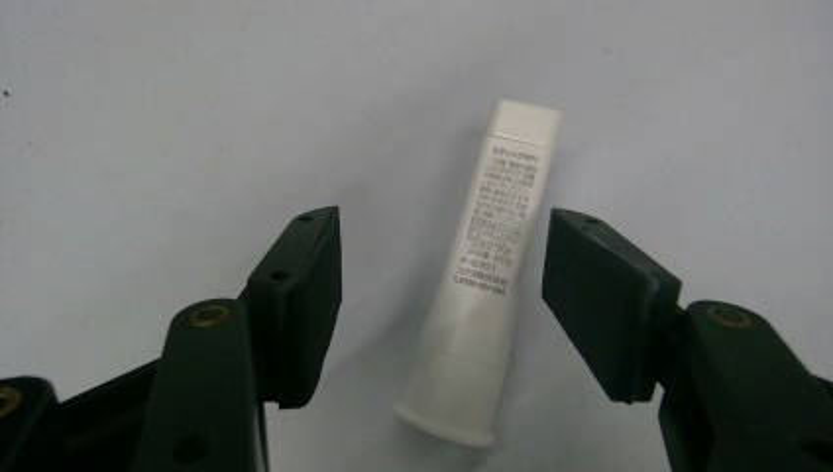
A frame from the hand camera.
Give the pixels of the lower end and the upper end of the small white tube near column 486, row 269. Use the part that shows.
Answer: column 440, row 436 and column 530, row 105
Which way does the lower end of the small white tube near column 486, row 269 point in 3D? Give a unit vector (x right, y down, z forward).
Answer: [-0.29, 0.94, -0.18]
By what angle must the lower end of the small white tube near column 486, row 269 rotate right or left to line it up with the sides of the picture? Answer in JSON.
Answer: {"turn": "right", "degrees": 15}
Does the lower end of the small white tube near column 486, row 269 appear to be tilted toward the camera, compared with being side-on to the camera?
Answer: Yes
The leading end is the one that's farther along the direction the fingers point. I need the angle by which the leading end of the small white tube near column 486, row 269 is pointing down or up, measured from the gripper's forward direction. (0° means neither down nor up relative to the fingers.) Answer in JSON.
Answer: {"direction": "up", "degrees": 61}
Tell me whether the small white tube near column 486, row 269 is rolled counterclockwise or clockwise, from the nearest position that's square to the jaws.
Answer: Clockwise
